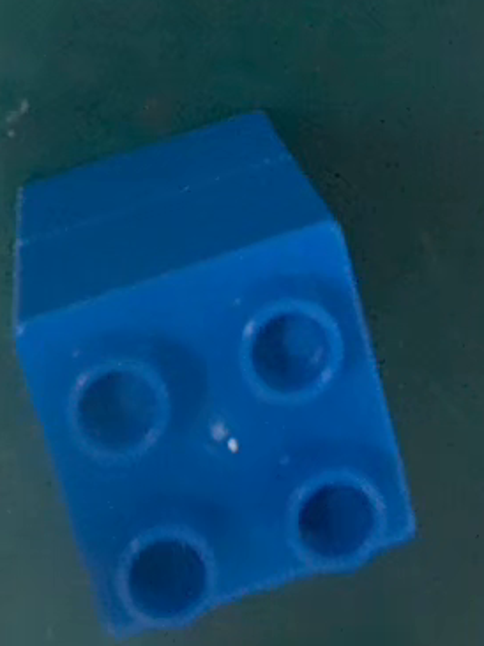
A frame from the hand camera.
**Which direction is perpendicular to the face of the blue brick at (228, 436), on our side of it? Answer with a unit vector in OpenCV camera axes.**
(0.19, 0.31, -0.93)

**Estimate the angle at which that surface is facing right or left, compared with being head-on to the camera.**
11 degrees right.

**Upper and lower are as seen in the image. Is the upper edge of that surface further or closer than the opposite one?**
Closer.

